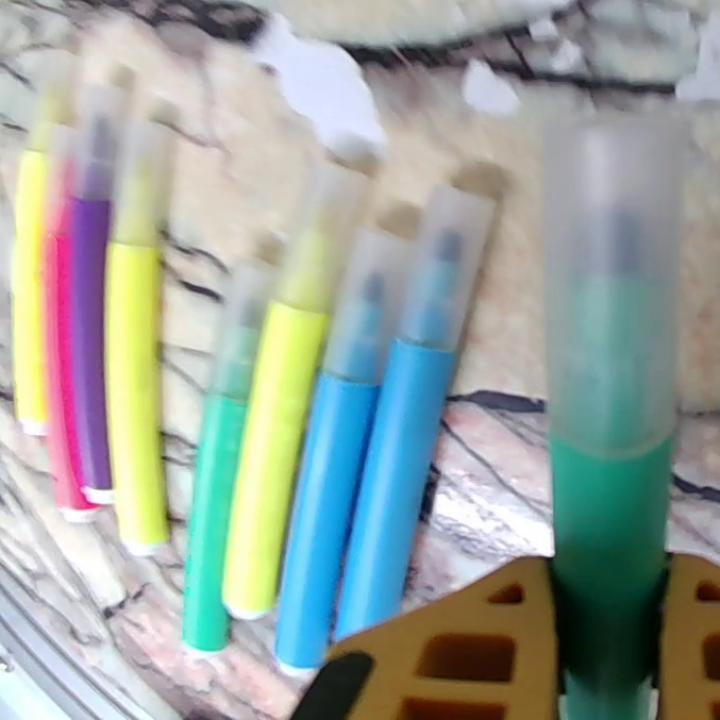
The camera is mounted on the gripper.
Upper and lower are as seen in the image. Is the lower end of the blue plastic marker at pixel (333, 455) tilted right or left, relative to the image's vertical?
Left.
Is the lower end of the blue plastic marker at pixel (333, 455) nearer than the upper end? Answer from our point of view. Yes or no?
No.
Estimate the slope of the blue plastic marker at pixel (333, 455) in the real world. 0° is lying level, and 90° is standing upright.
1 deg.
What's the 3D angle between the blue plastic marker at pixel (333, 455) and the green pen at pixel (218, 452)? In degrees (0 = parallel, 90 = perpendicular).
1 deg.
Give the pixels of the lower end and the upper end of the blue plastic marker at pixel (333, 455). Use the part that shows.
(298, 675) and (387, 230)
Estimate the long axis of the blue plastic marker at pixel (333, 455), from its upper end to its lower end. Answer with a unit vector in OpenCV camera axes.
x=-0.24, y=0.94, z=0.26
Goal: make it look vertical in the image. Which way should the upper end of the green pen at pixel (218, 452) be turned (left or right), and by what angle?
Turn it 8 deg left.
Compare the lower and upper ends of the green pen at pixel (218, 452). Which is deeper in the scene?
Lower.
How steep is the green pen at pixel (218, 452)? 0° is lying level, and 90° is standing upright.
2 deg.
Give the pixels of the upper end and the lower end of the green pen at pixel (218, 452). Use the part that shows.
(260, 245) and (200, 655)
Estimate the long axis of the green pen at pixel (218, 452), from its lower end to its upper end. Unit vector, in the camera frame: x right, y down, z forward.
x=0.26, y=-0.94, z=-0.24
